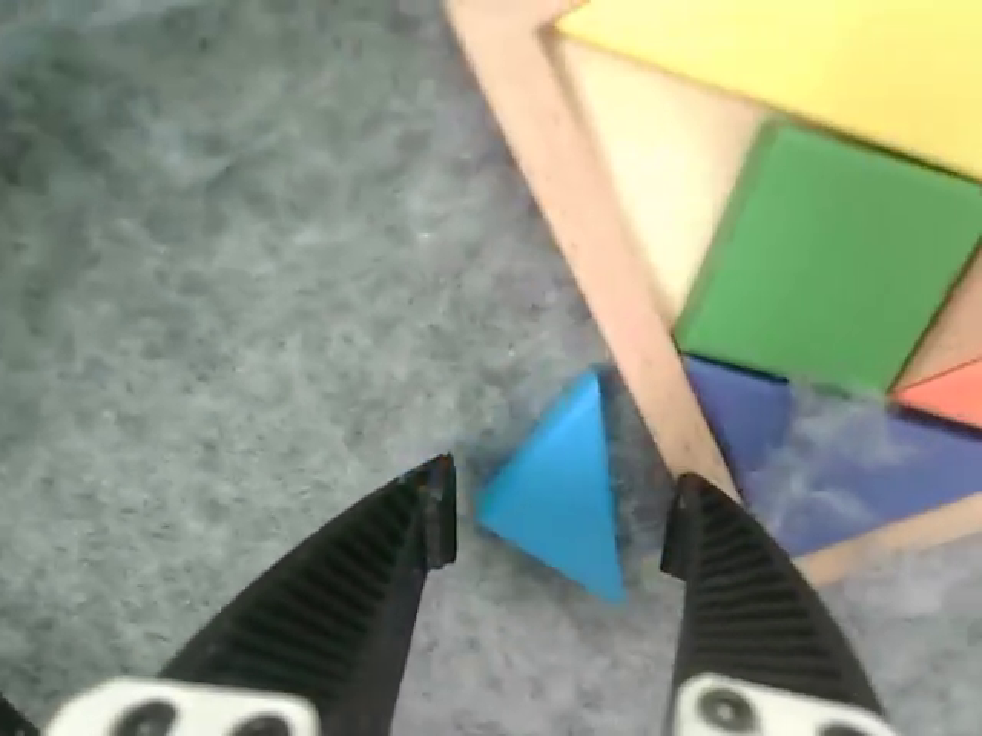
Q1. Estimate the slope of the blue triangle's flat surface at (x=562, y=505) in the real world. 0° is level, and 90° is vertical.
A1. 1 degree

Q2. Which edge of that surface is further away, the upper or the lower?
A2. Lower

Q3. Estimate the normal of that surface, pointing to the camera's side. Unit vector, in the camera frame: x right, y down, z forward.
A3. [0.00, 0.44, -0.90]

